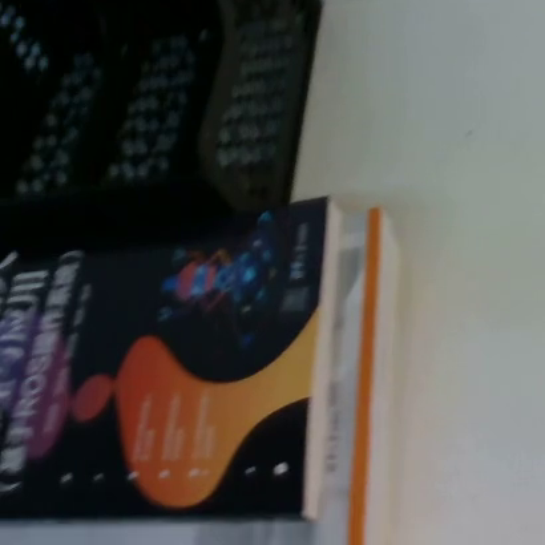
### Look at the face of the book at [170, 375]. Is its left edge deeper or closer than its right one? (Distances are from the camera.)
Deeper

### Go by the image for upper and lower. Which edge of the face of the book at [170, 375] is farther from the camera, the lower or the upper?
The upper edge

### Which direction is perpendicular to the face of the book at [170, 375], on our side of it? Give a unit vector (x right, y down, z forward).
(-0.42, -0.49, -0.76)

